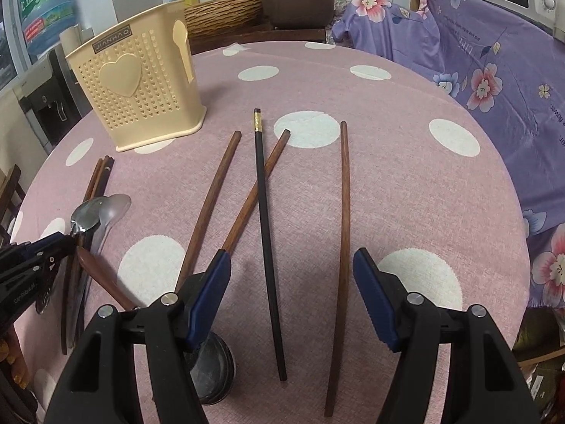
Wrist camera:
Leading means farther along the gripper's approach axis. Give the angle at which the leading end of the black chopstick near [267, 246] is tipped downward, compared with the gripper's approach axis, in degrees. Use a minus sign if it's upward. -36
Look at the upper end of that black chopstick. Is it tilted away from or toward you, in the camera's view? Away
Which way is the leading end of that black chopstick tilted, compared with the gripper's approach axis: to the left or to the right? Left
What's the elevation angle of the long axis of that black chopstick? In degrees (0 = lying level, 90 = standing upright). 1°
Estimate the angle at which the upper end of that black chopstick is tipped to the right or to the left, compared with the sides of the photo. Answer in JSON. {"direction": "left", "degrees": 6}
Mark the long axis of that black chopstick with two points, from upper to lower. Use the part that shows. [257, 108] and [284, 381]
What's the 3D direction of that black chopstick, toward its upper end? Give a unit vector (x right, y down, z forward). x=-0.11, y=-0.82, z=0.56
